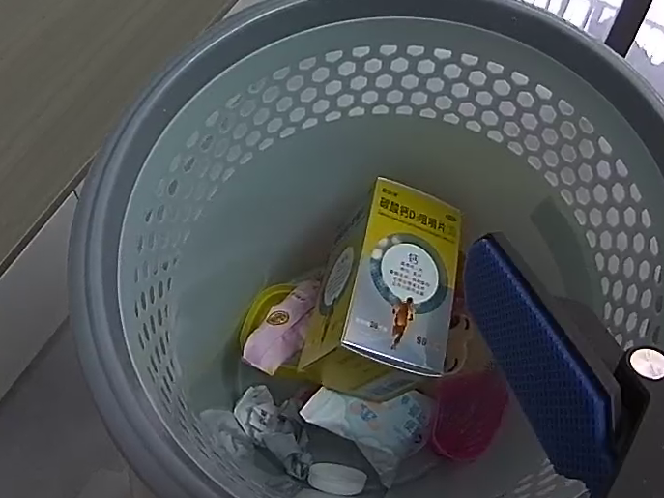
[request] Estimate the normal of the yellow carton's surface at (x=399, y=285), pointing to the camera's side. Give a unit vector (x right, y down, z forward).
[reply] x=0.39, y=-0.41, z=-0.83
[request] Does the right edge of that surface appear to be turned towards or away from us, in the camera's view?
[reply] Away
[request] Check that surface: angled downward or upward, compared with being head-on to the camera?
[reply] Up
